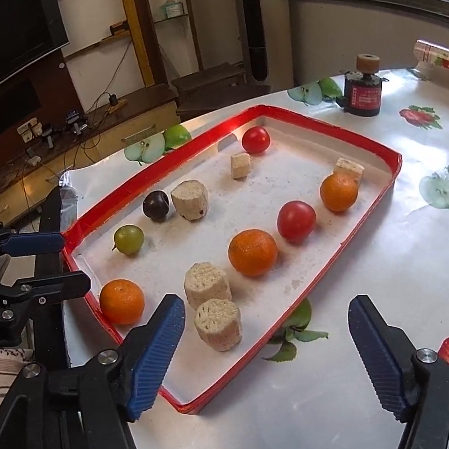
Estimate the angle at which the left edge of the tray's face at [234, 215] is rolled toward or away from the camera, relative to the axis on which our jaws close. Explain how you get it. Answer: Normal (right, down, forward): x=-0.17, y=-0.66, z=-0.74
Line between the fingertips: x=0.99, y=0.00, z=-0.14
Result: away by 4°
